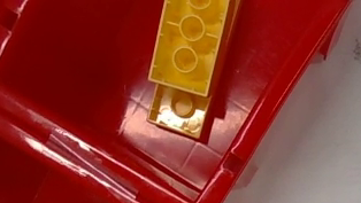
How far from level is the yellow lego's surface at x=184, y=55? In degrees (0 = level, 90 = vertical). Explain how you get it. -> Normal (right, down, forward): [-0.16, -0.20, -0.97]
Up: [-0.20, -0.19, -0.96]
Result: 2°
